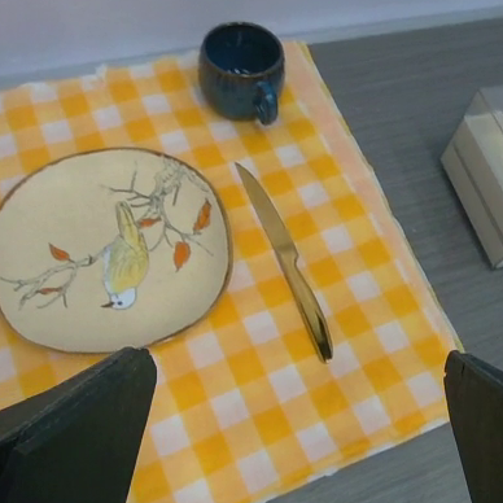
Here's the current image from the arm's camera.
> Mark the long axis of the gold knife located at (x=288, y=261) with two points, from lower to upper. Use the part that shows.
(x=331, y=359) and (x=243, y=160)
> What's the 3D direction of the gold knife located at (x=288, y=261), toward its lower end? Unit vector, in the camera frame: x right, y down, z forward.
[0.34, 0.83, -0.45]
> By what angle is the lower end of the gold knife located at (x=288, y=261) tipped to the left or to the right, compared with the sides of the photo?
24° right.
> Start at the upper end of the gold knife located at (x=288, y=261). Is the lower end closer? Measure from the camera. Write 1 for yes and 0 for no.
1
